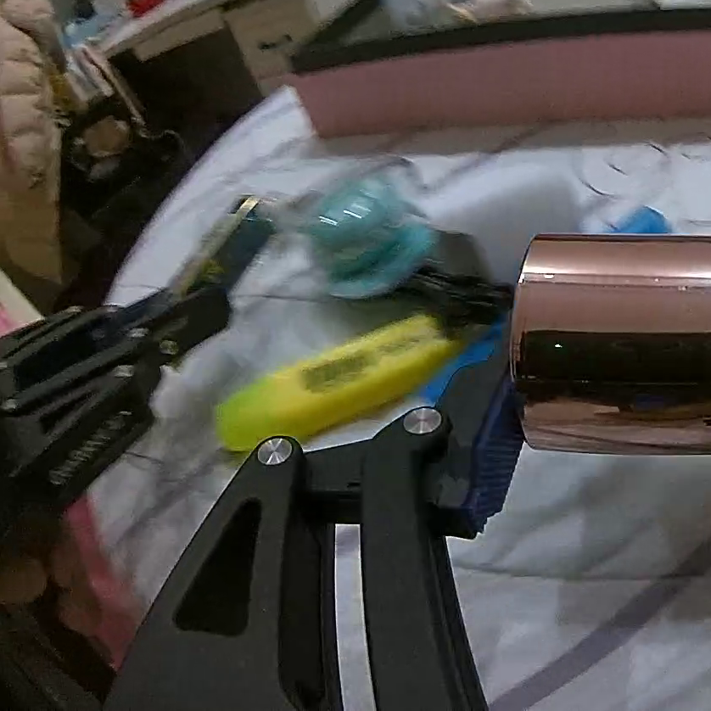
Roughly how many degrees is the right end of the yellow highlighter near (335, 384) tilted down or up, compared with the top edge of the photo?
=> up by 23°
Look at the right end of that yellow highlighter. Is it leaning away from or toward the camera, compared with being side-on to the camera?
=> toward the camera
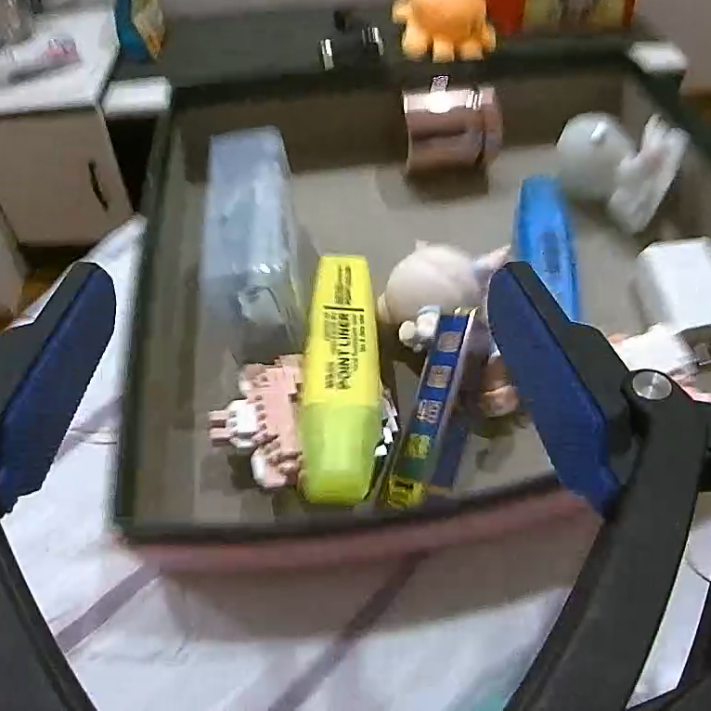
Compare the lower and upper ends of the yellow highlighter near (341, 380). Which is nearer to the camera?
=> the lower end
